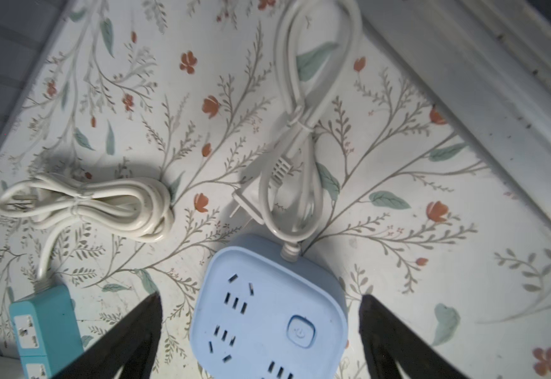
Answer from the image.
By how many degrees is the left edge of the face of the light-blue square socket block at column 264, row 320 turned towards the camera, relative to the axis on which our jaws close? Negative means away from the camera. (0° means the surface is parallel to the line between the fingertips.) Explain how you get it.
Normal (right, down, forward): (-0.24, 0.09, -0.97)
Line between the fingertips: (1.00, 0.00, 0.08)
Result: -18
